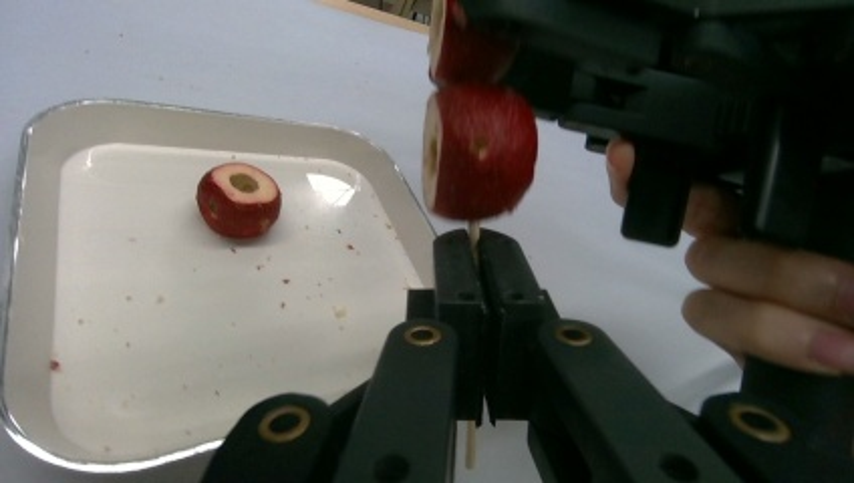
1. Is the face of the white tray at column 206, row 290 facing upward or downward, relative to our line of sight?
Up
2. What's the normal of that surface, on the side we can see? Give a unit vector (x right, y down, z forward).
x=0.42, y=-0.67, z=-0.62
